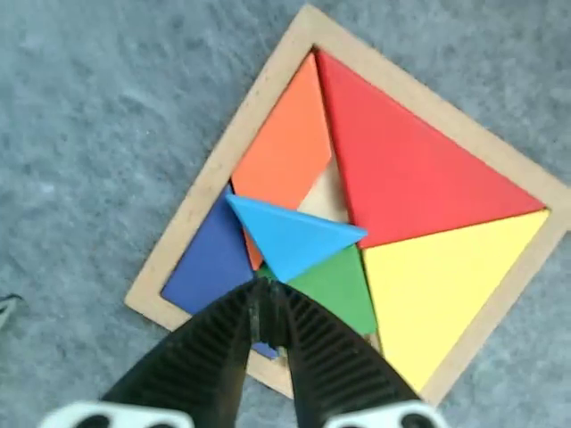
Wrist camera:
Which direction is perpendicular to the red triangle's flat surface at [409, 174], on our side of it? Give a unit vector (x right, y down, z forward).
[0.00, 0.14, -0.99]
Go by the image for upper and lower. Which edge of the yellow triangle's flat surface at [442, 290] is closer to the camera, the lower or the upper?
the upper edge
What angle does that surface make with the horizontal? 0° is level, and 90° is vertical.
1°
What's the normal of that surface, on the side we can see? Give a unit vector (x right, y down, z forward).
[0.02, 0.17, -0.99]
